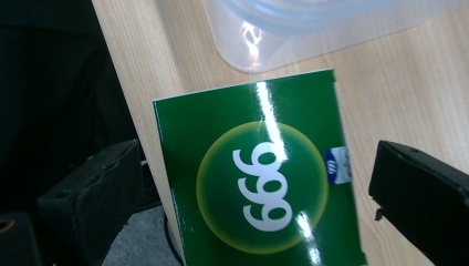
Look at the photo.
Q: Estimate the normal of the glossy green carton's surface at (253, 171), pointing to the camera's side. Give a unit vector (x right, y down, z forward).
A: [0.04, 0.01, -1.00]
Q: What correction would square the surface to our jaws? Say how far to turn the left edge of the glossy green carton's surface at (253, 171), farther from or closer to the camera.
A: Turn it farther from the camera by 2°.
